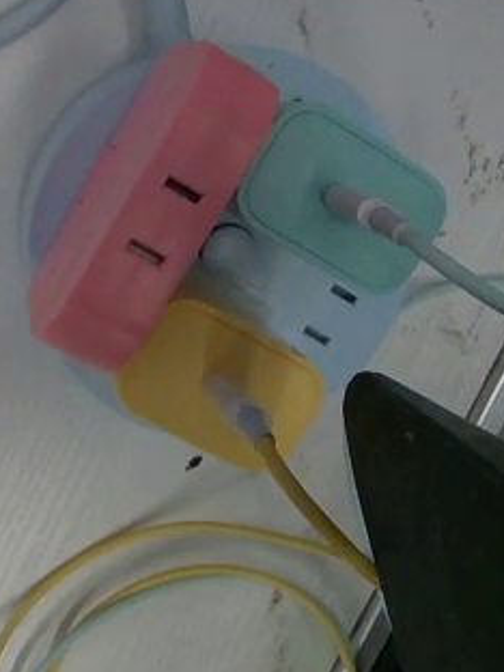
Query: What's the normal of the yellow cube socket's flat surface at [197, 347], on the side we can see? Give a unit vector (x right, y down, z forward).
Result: x=0.18, y=0.27, z=-0.95
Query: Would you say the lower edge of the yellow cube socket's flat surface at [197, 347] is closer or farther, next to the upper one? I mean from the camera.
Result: farther
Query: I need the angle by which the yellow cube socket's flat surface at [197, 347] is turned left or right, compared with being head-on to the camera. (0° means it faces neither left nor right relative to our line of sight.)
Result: right by 7 deg
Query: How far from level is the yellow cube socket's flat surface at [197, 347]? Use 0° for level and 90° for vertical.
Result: 7 deg
